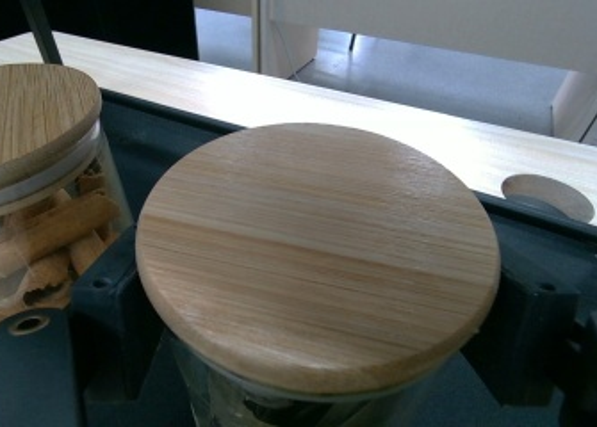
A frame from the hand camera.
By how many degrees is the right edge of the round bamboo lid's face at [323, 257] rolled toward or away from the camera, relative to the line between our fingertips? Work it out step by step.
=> Normal (right, down, forward): (0.06, -0.72, -0.69)
Line between the fingertips: (1.00, 0.01, 0.09)
Result: 0°.
